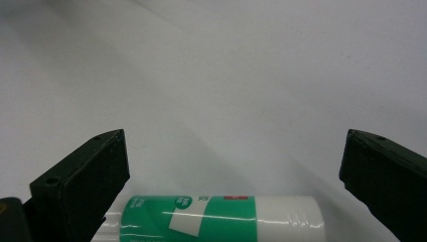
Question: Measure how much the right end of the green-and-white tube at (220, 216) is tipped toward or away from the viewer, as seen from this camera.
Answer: Toward by 4°

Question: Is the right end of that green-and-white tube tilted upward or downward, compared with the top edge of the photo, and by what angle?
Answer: Down by 1°

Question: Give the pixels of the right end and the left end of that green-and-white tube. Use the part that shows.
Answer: (323, 218) and (122, 213)

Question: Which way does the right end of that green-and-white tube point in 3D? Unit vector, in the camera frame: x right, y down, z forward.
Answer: (1.00, -0.02, -0.09)

